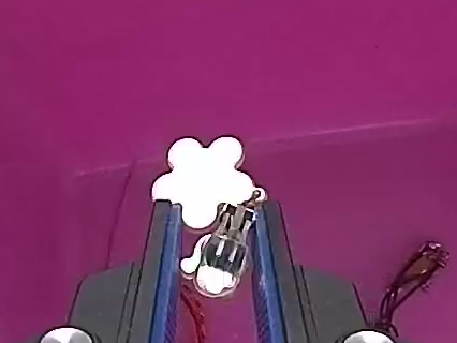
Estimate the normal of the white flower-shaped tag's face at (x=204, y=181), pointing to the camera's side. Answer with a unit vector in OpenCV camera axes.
x=-0.07, y=-0.54, z=-0.84

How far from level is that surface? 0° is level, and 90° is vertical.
17°

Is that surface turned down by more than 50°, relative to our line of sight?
Nope

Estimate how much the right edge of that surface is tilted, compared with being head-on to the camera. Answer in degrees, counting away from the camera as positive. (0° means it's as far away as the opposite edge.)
-7

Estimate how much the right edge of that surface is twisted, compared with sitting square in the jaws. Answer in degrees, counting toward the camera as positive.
6

